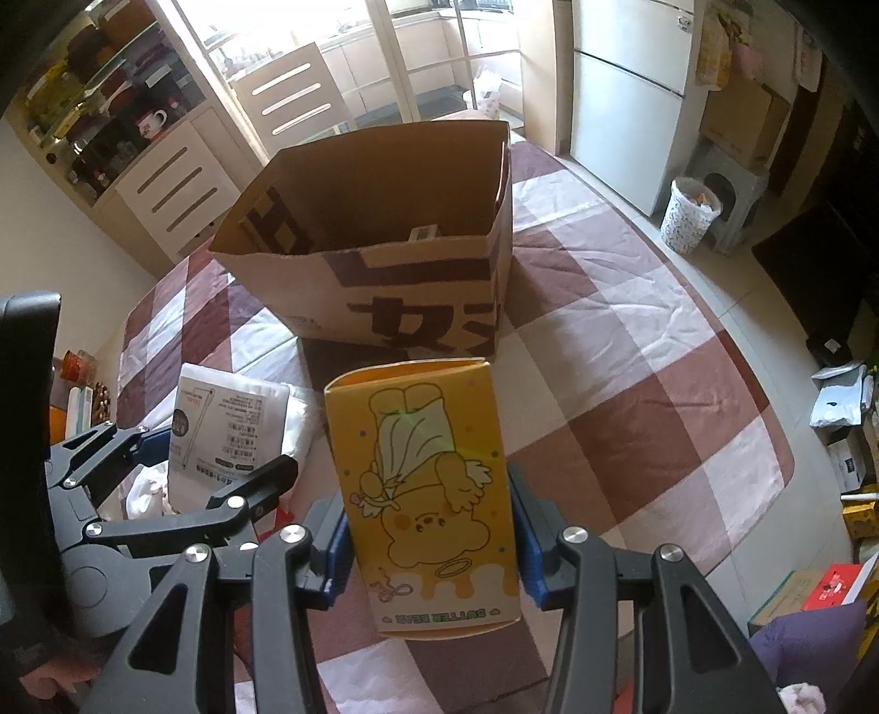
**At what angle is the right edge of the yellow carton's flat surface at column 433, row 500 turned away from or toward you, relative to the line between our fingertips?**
Toward me by 2°

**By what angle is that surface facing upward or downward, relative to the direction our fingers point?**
Upward by 19°

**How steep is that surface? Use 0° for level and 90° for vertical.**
19°

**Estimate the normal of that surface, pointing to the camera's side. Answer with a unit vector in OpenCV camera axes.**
x=-0.02, y=-0.14, z=-0.99

